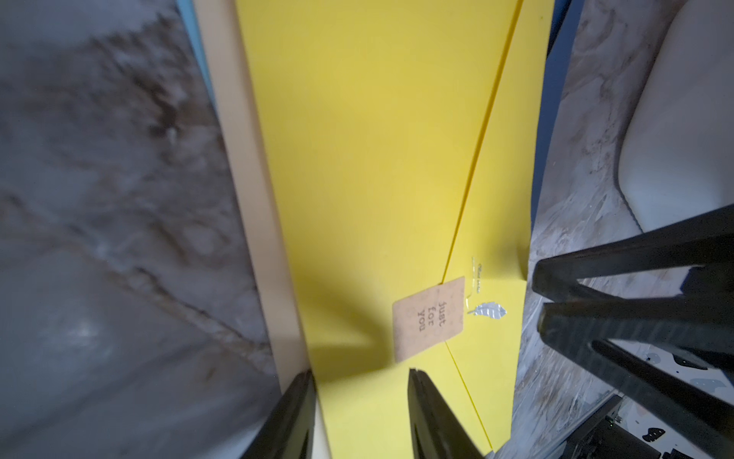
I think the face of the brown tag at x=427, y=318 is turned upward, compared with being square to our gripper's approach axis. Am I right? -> yes
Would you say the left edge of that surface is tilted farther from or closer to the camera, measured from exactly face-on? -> closer
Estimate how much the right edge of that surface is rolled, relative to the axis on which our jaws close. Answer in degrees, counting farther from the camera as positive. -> 28
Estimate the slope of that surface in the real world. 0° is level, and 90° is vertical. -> 4 deg
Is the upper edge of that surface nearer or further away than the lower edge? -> nearer
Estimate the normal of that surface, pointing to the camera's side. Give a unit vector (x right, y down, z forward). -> (0.49, 0.18, -0.85)
